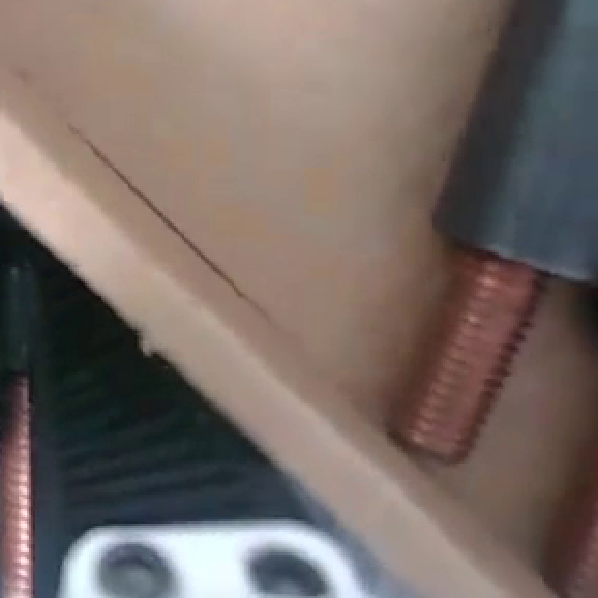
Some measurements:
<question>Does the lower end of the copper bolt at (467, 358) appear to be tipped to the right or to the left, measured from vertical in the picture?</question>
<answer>Left</answer>
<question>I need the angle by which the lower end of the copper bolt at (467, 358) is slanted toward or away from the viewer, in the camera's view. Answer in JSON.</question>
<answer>{"direction": "away", "degrees": 14}</answer>
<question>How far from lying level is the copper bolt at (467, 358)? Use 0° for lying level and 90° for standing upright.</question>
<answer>4 deg</answer>
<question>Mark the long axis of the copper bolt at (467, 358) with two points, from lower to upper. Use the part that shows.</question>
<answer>(427, 459) and (507, 258)</answer>
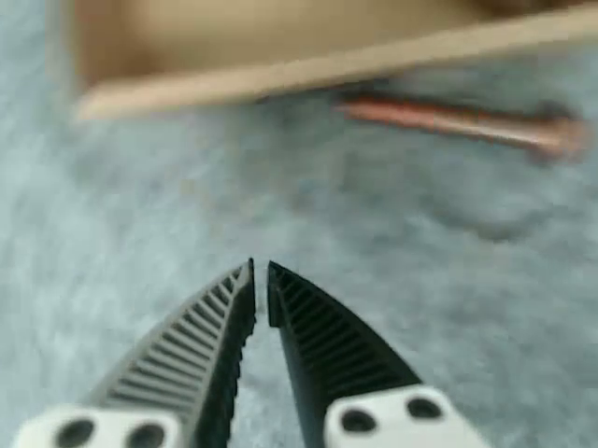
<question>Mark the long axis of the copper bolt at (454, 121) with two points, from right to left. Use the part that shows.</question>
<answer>(588, 144) and (340, 103)</answer>
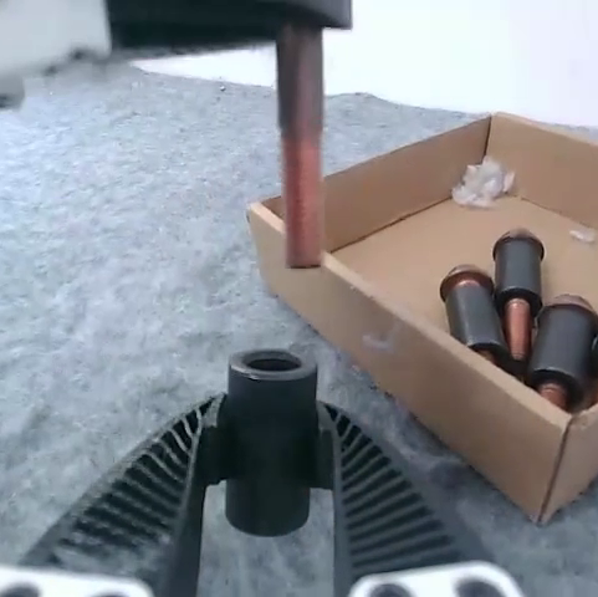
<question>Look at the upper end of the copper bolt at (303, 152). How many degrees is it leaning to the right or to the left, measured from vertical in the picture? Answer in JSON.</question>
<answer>{"direction": "left", "degrees": 1}</answer>
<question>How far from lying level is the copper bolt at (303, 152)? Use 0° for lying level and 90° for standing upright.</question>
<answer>67 deg</answer>
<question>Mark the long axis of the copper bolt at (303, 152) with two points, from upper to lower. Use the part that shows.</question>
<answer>(301, 25) and (304, 266)</answer>
